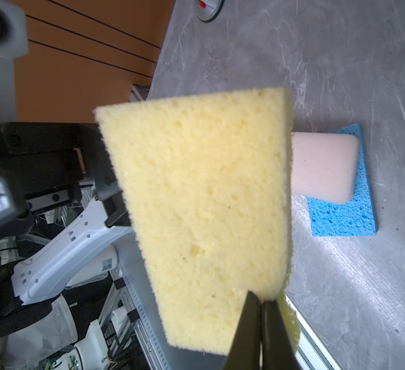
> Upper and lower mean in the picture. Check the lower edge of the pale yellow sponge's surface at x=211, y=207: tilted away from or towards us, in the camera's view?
away
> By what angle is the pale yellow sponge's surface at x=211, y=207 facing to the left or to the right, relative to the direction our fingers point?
12° left
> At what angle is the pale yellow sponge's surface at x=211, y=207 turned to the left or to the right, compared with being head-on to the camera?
26° left
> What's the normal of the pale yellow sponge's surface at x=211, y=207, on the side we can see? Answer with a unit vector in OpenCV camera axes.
[-0.44, 0.31, -0.84]
